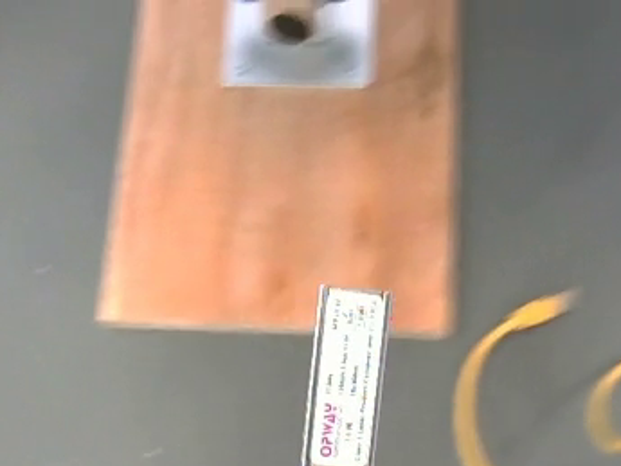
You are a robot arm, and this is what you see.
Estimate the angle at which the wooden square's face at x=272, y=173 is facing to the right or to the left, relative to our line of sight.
left by 9 deg
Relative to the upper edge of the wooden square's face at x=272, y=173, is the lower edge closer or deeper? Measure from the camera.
closer
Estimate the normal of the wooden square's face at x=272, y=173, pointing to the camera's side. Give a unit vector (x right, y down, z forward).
(-0.09, -0.45, -0.89)
